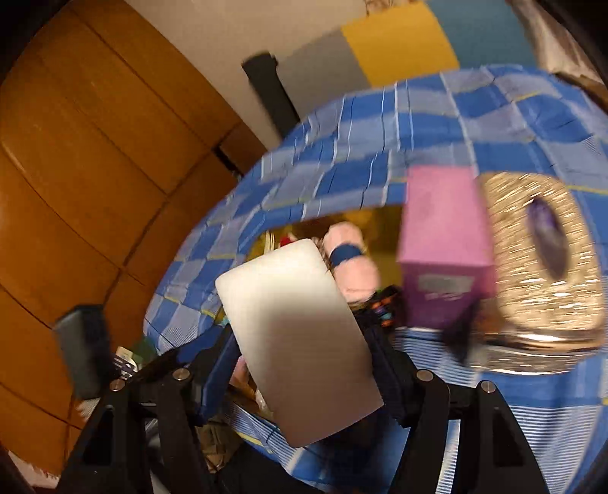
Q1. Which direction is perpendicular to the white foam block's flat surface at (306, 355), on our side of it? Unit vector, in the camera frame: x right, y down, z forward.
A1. x=0.08, y=-0.40, z=-0.91

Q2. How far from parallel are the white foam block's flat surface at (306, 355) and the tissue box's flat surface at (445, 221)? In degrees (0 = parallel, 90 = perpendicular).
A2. 35°

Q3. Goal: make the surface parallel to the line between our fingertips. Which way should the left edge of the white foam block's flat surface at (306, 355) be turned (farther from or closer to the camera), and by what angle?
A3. turn it farther from the camera by 4°

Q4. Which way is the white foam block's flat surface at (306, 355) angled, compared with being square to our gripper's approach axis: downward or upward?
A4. upward

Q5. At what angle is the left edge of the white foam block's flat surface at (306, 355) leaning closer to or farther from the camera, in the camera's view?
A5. closer to the camera by 5°

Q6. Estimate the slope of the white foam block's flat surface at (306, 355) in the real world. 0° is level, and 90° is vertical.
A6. 43°

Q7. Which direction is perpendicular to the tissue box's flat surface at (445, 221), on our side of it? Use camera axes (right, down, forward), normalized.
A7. x=-0.43, y=-0.60, z=-0.67

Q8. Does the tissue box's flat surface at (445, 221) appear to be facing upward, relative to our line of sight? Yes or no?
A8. yes

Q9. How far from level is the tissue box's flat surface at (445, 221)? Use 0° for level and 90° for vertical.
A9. 9°

